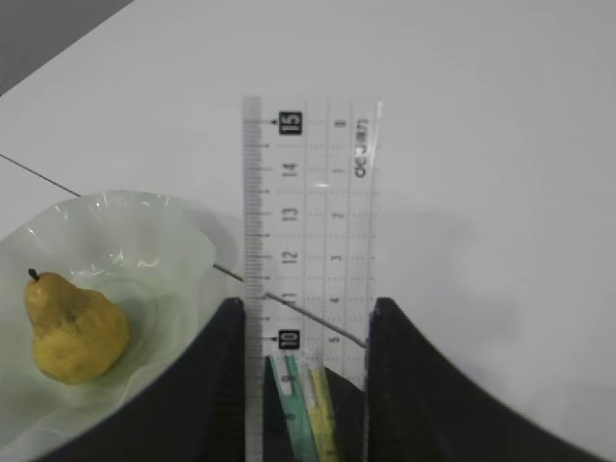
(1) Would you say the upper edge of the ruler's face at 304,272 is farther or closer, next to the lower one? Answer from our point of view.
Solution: closer
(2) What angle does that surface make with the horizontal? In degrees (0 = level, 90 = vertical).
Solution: 53 degrees
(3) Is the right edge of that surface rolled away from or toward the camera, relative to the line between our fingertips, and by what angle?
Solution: 0 degrees
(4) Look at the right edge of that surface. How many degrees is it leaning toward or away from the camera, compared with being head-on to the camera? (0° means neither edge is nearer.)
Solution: away from the camera by 1 degree
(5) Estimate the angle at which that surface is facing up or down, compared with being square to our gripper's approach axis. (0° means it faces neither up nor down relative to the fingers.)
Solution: up by 12 degrees
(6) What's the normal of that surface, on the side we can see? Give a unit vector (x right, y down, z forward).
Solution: [0.03, 0.25, -0.97]
